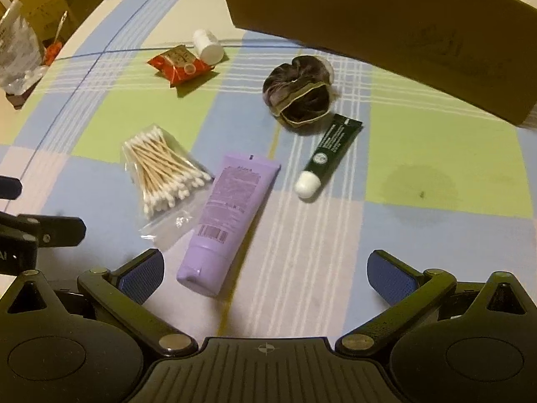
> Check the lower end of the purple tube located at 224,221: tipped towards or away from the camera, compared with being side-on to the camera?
towards
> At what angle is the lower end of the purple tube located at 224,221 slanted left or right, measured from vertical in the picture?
left by 25°
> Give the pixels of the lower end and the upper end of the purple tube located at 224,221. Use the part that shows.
193,290 and 257,152
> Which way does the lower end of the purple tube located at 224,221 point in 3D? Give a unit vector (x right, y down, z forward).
x=-0.29, y=0.77, z=-0.57
